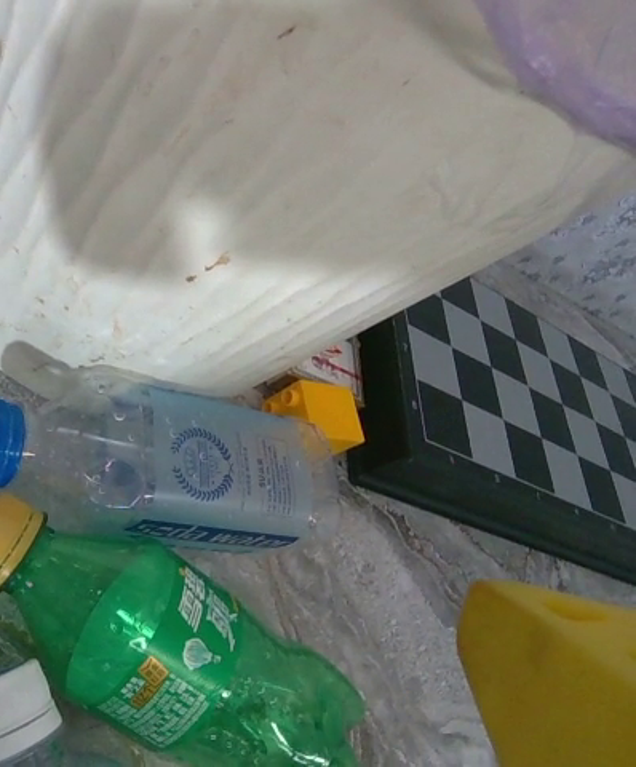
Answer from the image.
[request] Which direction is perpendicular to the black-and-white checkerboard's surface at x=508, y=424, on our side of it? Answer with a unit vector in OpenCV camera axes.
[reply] x=0.69, y=-0.41, z=-0.60
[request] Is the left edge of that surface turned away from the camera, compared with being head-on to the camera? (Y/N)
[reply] N
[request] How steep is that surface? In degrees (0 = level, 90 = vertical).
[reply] 0 deg.
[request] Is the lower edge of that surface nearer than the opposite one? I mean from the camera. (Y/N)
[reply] Y
